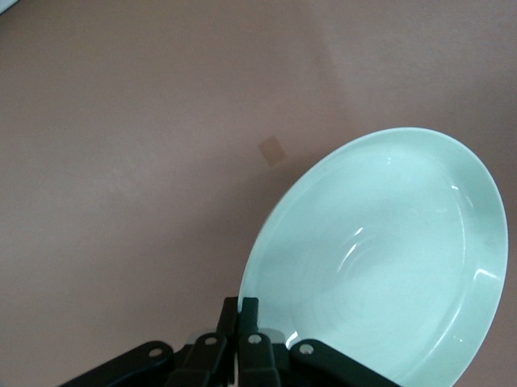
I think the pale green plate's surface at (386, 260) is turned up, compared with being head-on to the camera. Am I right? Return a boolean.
False
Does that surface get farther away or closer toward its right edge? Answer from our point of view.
Farther away.
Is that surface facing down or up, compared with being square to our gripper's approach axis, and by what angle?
Down by 9 degrees.
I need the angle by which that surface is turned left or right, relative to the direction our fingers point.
Right by 14 degrees.
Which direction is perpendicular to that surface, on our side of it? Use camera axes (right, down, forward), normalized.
(0.24, 0.22, -0.95)
